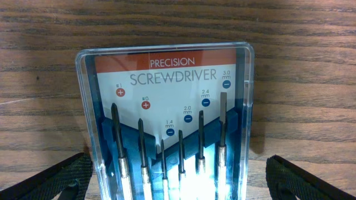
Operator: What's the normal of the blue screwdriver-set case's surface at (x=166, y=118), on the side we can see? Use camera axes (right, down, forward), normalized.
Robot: (0.09, 0.20, -0.98)
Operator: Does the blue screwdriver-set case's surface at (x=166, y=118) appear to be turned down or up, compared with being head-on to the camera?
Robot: Down
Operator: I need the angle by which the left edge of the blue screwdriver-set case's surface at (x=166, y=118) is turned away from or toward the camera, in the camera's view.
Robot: Toward by 2 degrees
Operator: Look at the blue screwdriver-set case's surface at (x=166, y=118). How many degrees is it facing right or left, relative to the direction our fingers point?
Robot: Right by 6 degrees
